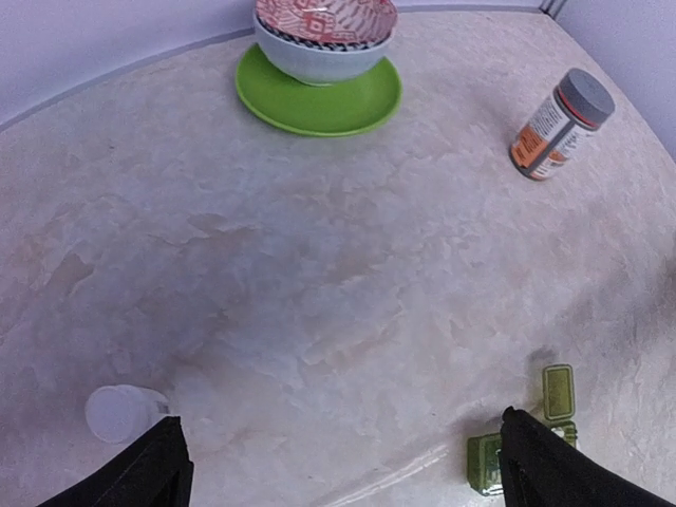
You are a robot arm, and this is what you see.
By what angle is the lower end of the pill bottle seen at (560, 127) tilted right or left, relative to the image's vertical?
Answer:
left by 40 deg
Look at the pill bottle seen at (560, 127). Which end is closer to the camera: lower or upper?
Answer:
the upper end
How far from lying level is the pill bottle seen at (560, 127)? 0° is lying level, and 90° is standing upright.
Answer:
88 deg
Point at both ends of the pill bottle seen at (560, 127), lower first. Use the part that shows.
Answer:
(522, 172) and (598, 81)
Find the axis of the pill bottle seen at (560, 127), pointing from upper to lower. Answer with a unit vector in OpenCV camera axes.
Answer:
(-0.16, 0.43, 0.89)
